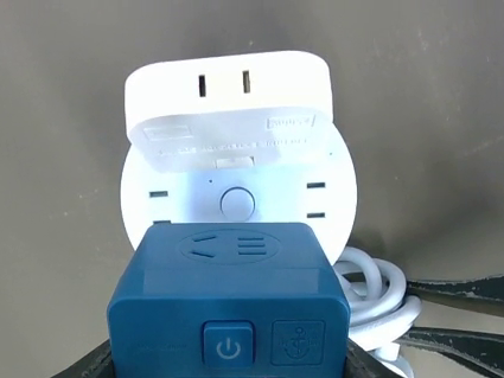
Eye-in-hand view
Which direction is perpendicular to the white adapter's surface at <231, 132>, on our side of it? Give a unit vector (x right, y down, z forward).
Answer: (0.05, 0.96, -0.26)
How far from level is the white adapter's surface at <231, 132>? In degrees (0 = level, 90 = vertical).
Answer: 62 deg
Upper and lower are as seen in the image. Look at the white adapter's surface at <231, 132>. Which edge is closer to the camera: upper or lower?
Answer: the upper edge
